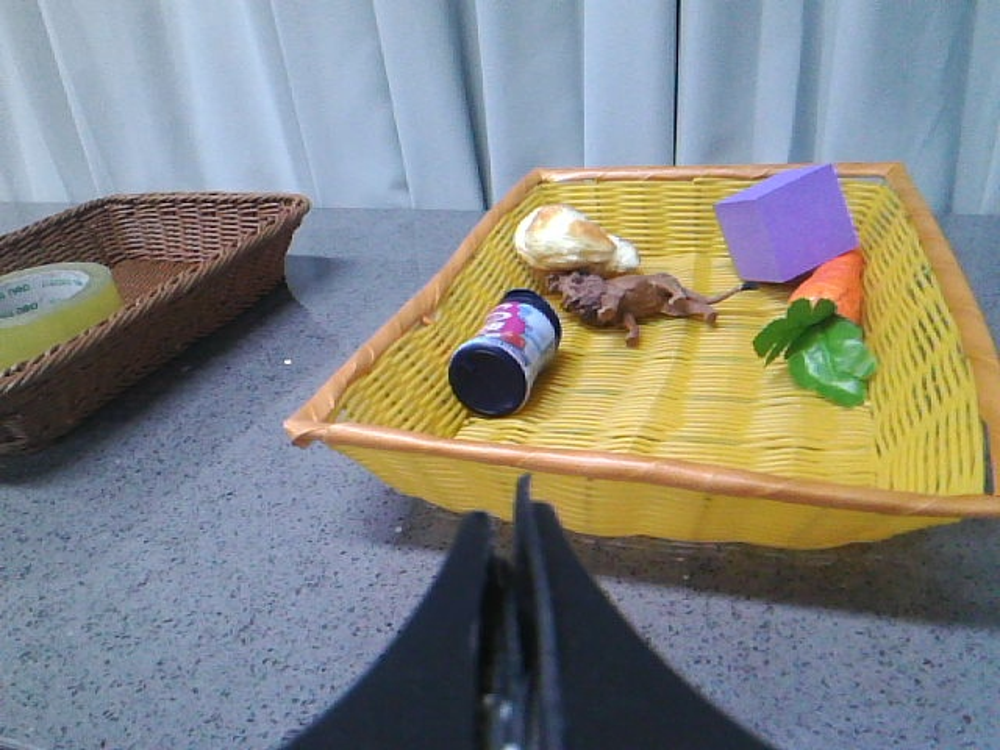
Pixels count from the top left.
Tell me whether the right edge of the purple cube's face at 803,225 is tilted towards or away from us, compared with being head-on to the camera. Away
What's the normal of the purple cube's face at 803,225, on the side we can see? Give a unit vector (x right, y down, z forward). [0.20, 0.14, -0.97]
